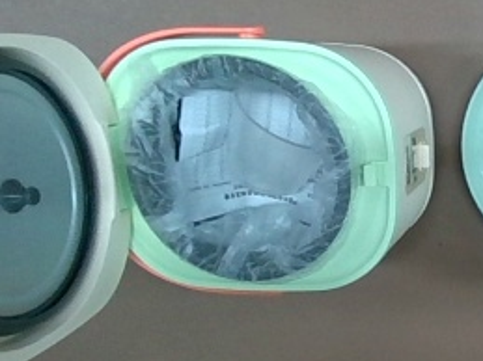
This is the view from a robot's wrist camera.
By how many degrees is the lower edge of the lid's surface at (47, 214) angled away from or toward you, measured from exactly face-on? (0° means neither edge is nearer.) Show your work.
Normal (right, down, forward): [0.71, 0.03, -0.70]
Result: Away from me by 4°
